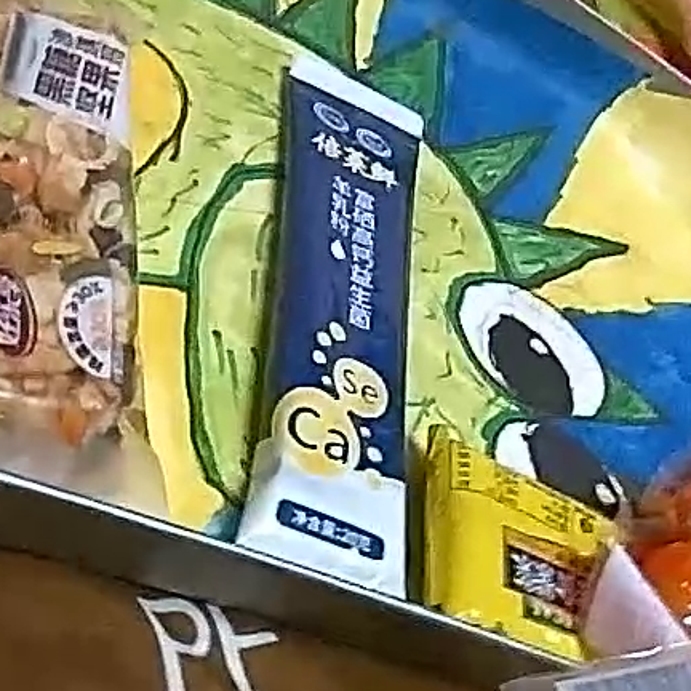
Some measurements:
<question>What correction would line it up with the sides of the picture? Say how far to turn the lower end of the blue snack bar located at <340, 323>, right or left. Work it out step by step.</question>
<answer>Ends: lower <319, 591>; upper <361, 58>
Result: Turn it right by 5°.</answer>
